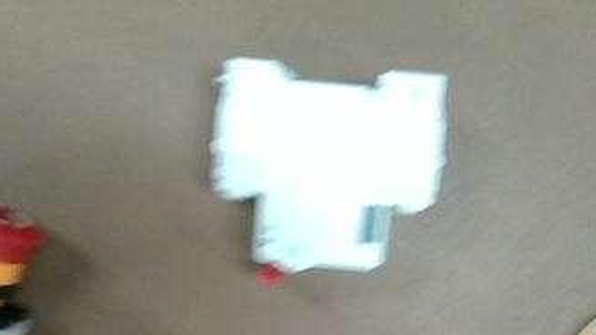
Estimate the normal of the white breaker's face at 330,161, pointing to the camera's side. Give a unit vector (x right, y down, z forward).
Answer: [-0.01, -0.07, -1.00]
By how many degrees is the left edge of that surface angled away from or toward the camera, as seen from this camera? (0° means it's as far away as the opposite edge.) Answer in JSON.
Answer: {"direction": "toward", "degrees": 2}
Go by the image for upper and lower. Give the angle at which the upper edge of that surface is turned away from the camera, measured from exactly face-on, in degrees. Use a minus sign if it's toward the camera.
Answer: 5
